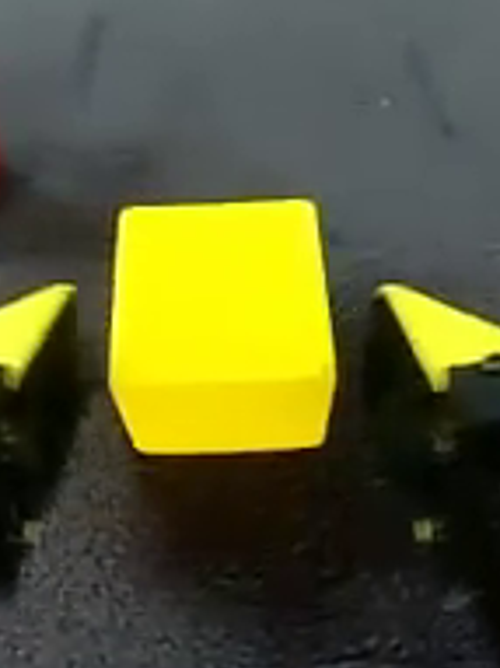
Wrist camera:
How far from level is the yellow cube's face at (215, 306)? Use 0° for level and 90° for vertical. 2°.
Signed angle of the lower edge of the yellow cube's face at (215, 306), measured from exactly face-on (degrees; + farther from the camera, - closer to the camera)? -32
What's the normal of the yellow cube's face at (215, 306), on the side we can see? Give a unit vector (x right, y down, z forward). (0.01, -0.50, -0.87)
